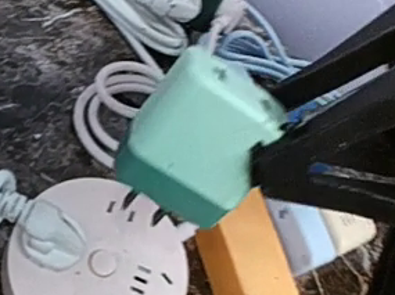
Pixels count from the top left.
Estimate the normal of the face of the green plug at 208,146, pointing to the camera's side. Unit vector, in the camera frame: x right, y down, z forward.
x=0.10, y=0.39, z=-0.92
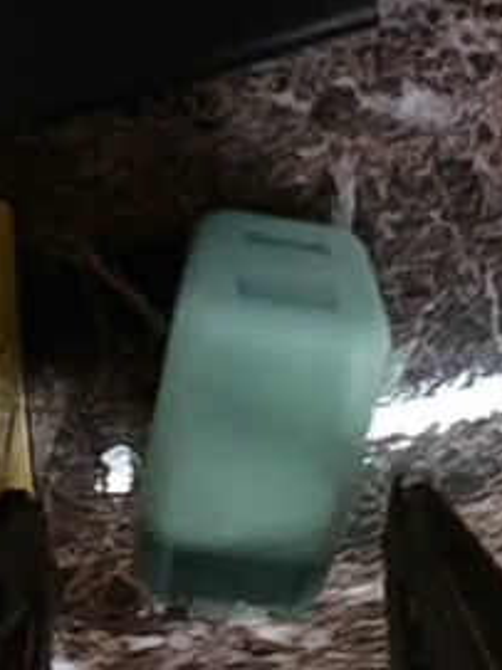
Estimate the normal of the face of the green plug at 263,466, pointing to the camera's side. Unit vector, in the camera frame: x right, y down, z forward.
x=0.05, y=0.31, z=-0.95
